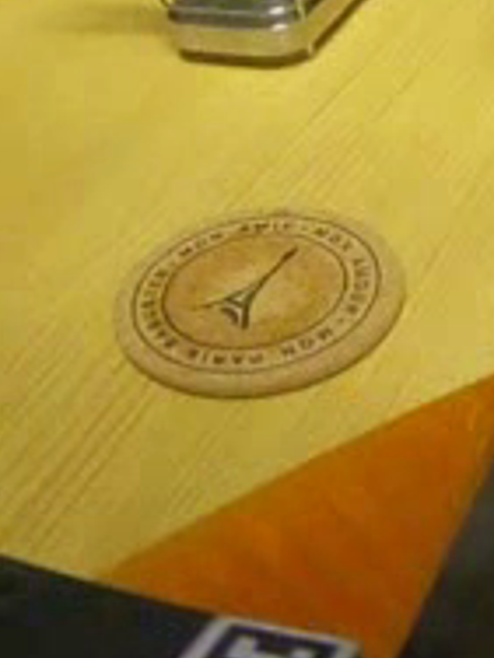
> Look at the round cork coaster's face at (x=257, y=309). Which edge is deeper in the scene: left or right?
The left edge
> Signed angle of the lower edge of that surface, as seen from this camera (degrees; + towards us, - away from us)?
48
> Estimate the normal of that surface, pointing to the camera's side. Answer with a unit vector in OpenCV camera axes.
x=-0.28, y=-0.70, z=-0.66
